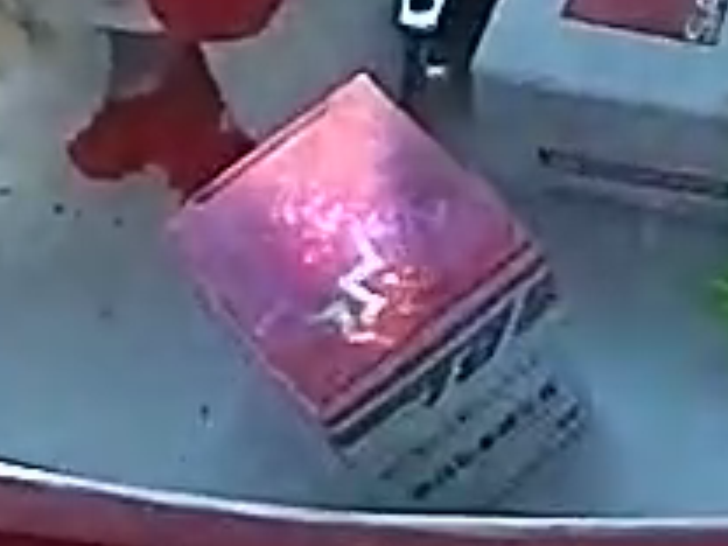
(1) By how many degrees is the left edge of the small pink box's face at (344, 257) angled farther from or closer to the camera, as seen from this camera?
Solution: Farther from the camera by 14°.
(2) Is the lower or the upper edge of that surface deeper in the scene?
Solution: The upper edge.
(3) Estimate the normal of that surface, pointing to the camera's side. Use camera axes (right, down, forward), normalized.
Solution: (-0.21, -0.41, -0.89)
